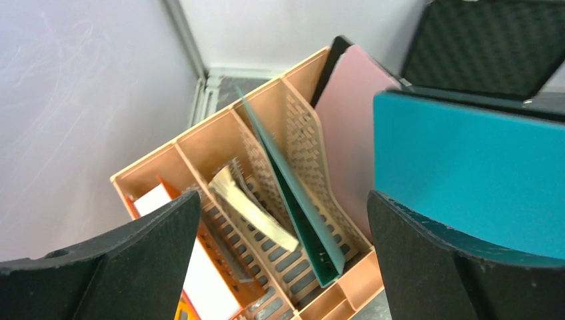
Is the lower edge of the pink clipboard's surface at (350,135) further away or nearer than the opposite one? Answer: further away
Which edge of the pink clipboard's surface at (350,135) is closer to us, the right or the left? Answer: the right edge
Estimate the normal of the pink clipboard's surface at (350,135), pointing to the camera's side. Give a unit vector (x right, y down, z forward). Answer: [-0.66, 0.54, -0.52]
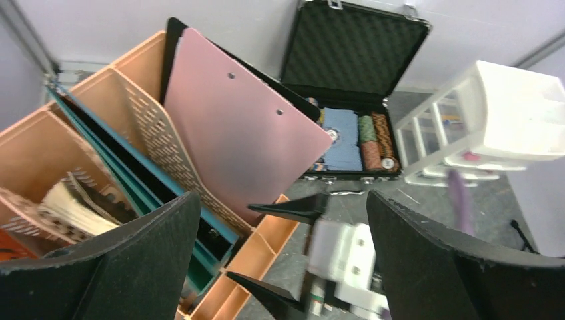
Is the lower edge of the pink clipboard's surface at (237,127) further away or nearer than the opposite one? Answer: further away
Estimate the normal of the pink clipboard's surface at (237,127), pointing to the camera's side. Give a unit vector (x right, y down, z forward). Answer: [-0.39, 0.60, -0.70]
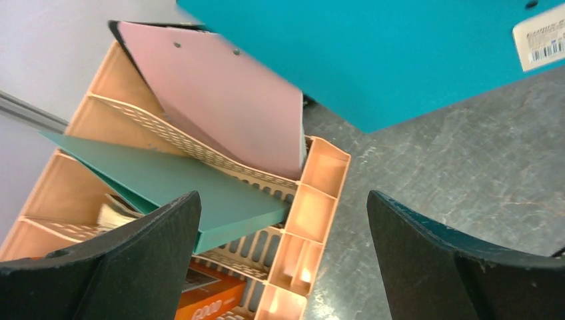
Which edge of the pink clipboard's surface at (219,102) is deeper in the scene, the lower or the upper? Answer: the lower edge
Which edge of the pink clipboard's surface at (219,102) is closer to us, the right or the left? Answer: the right edge
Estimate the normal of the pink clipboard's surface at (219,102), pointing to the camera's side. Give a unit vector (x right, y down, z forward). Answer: [-0.26, 0.82, -0.51]
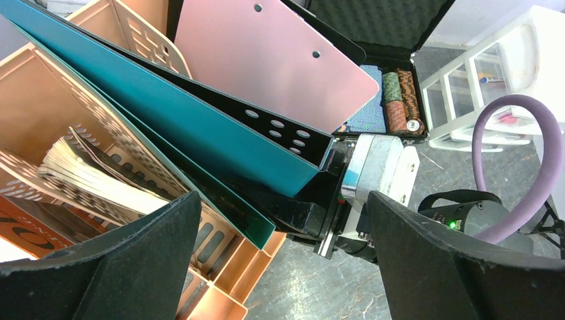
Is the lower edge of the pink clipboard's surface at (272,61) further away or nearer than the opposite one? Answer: further away
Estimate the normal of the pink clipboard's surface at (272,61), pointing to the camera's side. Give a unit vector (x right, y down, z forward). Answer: [-0.40, 0.68, -0.62]
